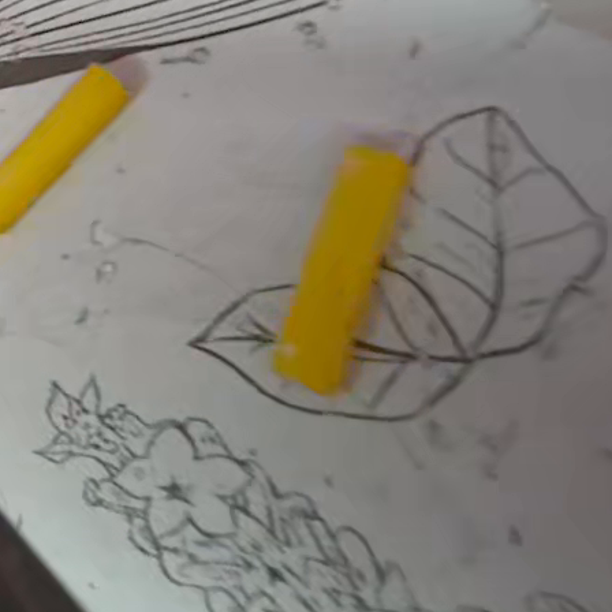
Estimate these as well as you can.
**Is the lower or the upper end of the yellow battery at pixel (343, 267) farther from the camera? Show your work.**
Ends: upper (381, 148); lower (306, 386)
Axis, lower to upper (right, down, forward): x=0.34, y=-0.93, z=0.14
Result: The upper end

